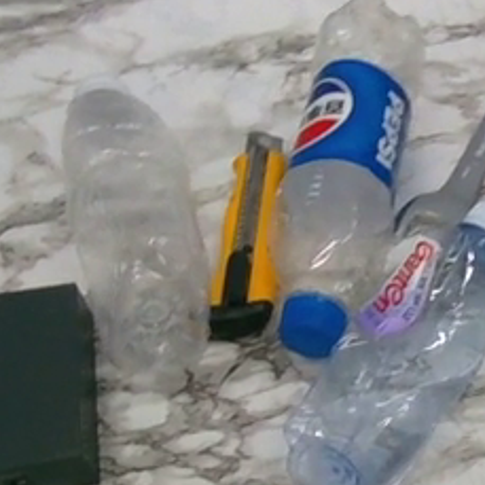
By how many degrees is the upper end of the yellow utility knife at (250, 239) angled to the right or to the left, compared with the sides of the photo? Right by 6 degrees
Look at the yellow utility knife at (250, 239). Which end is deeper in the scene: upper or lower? Upper
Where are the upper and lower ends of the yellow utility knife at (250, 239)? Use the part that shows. (261, 132) and (239, 342)
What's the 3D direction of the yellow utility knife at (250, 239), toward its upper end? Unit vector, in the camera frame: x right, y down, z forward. (0.10, -0.72, 0.69)
